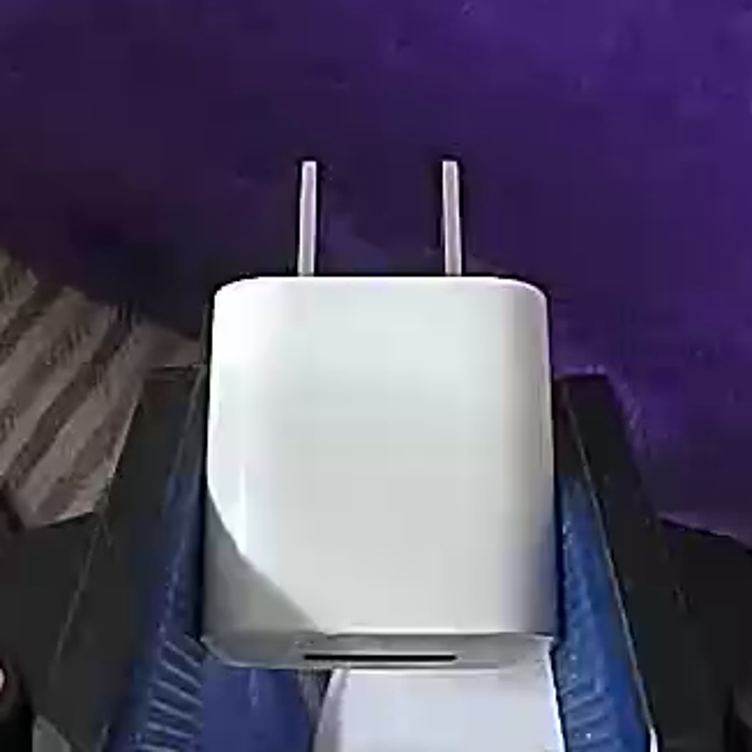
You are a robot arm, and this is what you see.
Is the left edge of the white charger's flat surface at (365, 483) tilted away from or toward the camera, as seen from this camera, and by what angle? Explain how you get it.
Normal (right, down, forward): x=-0.09, y=-0.20, z=-0.98
Result: Away by 6°.
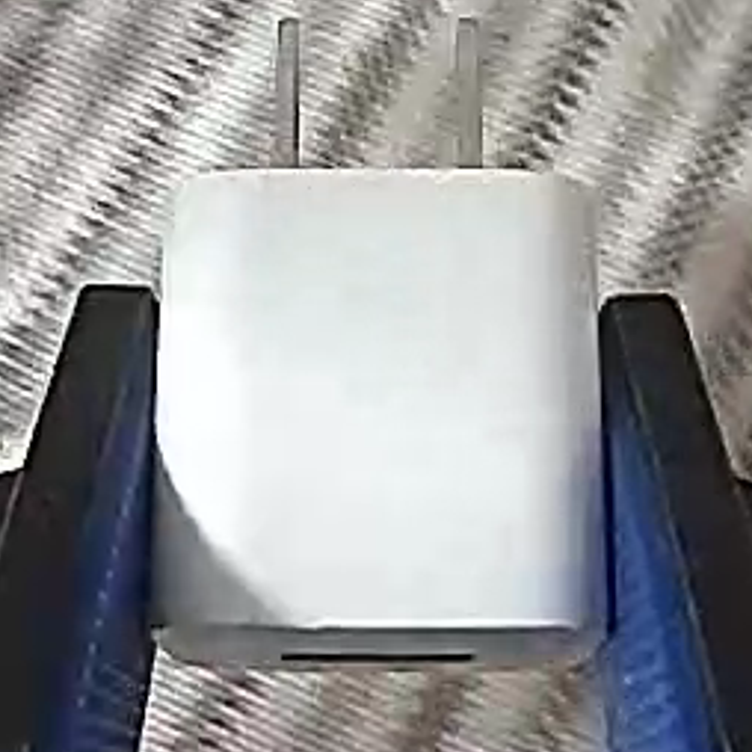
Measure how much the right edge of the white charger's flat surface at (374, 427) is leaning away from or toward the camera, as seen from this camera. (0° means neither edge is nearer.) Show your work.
Normal (right, down, forward): x=-0.01, y=-0.25, z=-0.97
Result: Toward by 1°.
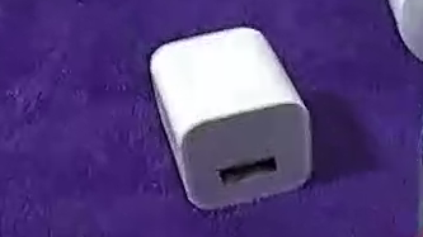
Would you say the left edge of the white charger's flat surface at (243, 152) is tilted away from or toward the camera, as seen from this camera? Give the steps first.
Normal (right, down, forward): x=0.24, y=0.59, z=-0.77
Result: Toward.
